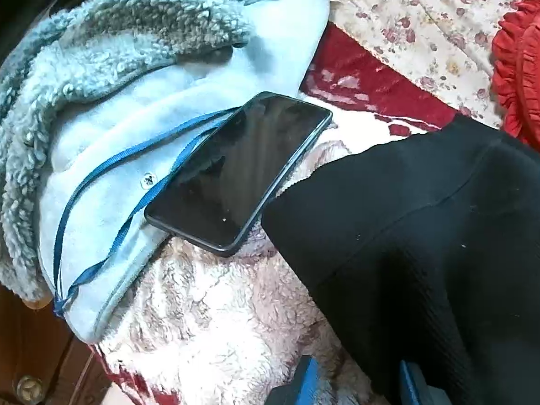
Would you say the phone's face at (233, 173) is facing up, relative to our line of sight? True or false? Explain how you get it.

Normal (right, down, forward): x=-0.02, y=-0.61, z=-0.80
Result: true

